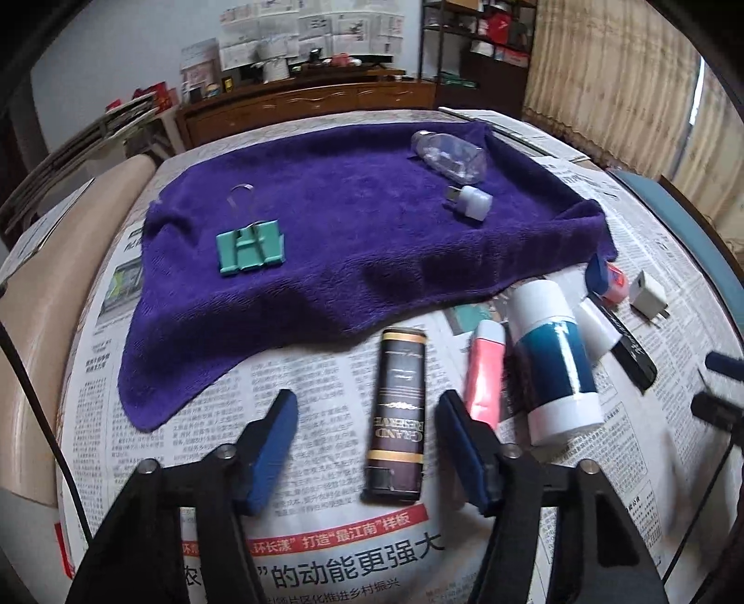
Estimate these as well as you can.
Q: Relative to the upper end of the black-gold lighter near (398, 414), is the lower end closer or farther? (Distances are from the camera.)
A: Closer.
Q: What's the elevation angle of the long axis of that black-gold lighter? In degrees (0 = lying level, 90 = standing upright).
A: 0 degrees.
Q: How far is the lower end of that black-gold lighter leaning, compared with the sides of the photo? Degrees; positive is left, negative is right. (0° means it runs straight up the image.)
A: 4
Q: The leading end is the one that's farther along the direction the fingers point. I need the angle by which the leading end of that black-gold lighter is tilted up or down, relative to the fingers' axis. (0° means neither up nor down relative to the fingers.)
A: 41 degrees up.
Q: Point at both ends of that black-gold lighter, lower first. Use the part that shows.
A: (391, 500) and (403, 327)
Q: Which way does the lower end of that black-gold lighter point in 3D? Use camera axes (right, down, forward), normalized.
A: (-0.09, 0.78, -0.62)
